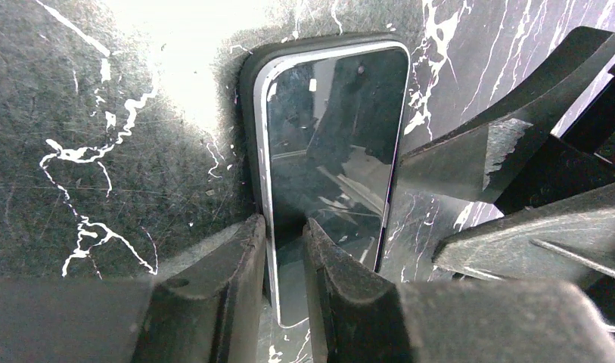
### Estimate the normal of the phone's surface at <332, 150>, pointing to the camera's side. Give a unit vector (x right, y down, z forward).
(0.55, 0.46, -0.70)

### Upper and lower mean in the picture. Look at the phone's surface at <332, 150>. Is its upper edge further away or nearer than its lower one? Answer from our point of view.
nearer

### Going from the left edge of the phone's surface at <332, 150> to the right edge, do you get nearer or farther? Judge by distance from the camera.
farther

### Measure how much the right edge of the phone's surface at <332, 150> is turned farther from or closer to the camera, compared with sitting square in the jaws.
31° farther

